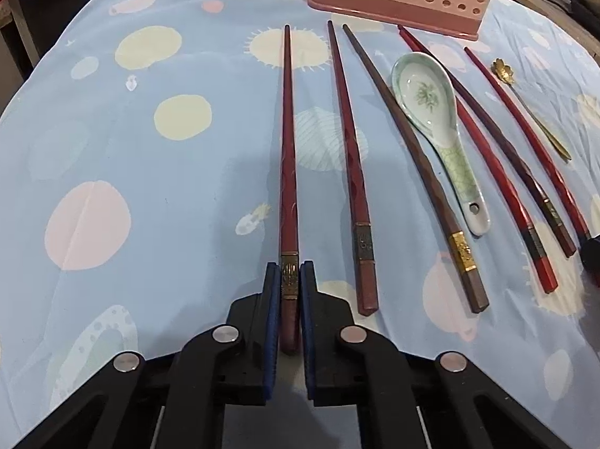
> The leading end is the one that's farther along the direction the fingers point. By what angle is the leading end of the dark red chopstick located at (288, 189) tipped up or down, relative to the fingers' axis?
39° up.
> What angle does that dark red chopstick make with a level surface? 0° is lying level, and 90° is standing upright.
1°.
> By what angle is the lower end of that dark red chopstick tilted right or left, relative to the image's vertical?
0°.
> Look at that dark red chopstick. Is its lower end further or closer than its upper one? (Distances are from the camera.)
Closer.
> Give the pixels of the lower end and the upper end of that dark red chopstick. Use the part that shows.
(289, 353) and (287, 25)
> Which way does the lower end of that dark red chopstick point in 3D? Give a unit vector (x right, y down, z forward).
[0.02, 0.87, -0.49]
